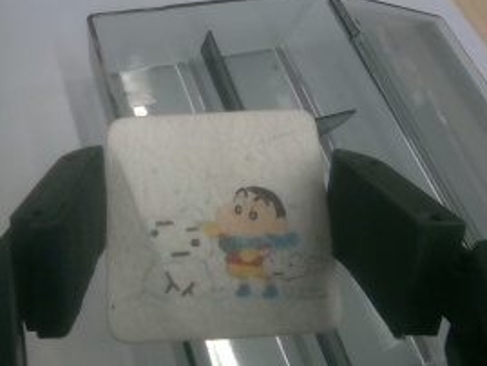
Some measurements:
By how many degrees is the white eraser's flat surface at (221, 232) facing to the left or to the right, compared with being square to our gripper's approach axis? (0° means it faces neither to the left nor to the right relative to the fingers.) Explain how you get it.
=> Normal (right, down, forward): x=0.15, y=-0.15, z=-0.98
Fingers: x=-0.15, y=-0.39, z=0.91
Result: 1 degree left
